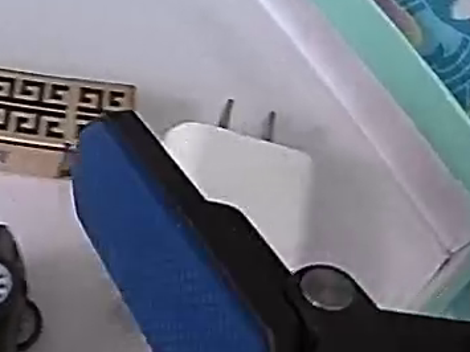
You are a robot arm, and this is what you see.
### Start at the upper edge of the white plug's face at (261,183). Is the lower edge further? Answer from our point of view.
No

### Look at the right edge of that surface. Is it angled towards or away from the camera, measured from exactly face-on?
Away

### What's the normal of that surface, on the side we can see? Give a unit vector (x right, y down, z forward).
(0.38, -0.42, -0.83)

